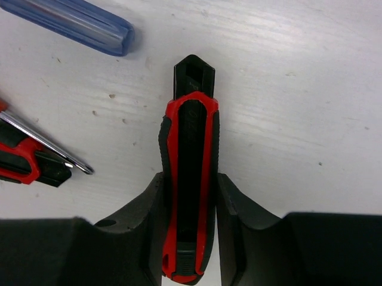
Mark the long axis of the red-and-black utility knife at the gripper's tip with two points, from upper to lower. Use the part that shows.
194,55 and 188,284
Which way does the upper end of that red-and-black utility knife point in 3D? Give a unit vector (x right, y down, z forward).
x=0.03, y=-0.97, z=-0.25
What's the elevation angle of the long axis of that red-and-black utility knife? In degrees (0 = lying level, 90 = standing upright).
7°
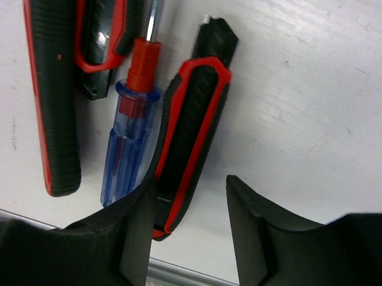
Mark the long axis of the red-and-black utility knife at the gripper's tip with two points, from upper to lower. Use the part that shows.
217,17 and 161,241
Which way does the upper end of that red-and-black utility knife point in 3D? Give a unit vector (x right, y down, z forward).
x=0.23, y=-0.88, z=-0.41
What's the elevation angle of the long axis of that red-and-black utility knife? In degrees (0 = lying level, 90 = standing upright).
5°
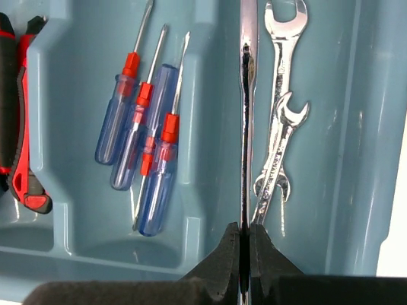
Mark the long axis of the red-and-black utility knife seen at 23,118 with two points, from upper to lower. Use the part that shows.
23,11 and 22,214
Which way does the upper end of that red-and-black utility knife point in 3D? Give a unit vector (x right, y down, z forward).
x=0.02, y=-1.00, z=0.10
